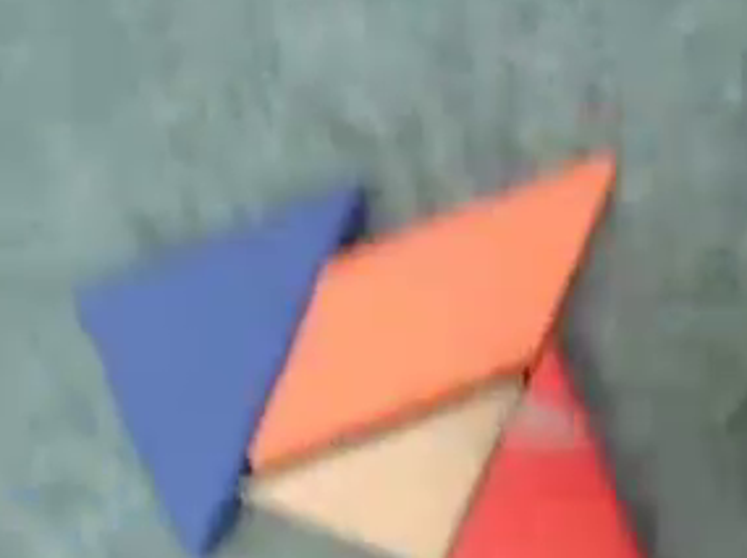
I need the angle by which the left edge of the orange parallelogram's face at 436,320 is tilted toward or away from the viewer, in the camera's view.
6° away from the viewer
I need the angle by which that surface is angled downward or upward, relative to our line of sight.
8° upward
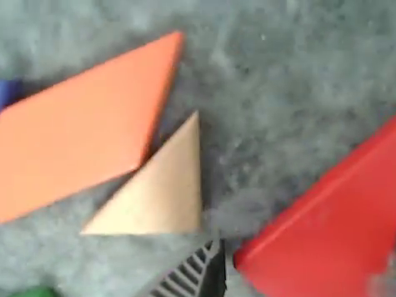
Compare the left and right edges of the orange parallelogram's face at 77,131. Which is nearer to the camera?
the right edge
